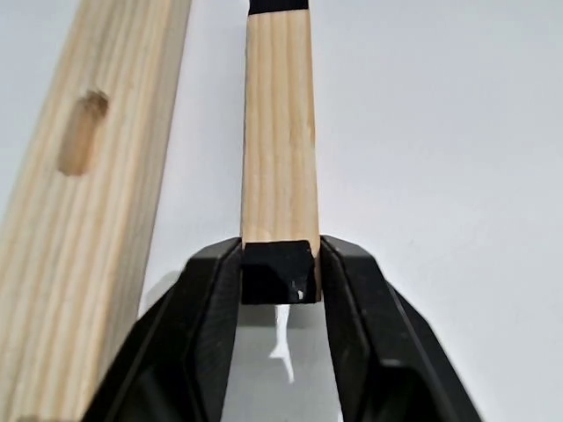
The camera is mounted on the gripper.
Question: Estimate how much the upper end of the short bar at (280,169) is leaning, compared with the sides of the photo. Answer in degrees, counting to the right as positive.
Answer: -1

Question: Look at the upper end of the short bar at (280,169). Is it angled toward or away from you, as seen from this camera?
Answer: Away.

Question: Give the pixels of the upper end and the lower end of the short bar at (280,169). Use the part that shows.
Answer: (276,0) and (282,303)

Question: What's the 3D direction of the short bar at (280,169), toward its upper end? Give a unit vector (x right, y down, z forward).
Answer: (-0.02, -0.95, 0.31)

